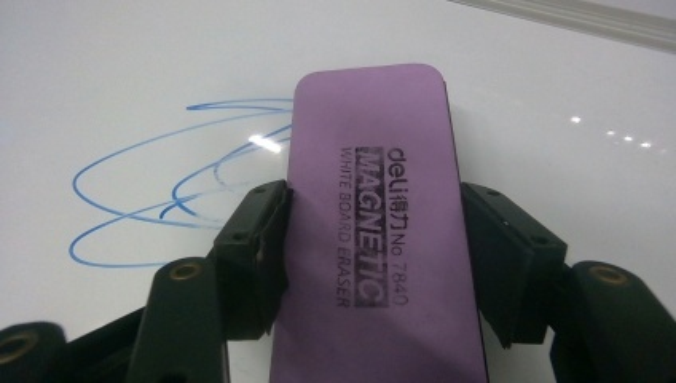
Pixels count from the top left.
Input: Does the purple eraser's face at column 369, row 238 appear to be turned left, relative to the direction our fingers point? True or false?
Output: True.
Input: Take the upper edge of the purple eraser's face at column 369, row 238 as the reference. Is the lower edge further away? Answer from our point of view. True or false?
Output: False.
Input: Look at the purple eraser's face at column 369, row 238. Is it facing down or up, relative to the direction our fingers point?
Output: Up.
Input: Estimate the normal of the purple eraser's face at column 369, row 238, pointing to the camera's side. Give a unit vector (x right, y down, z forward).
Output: (-0.11, -0.36, -0.93)
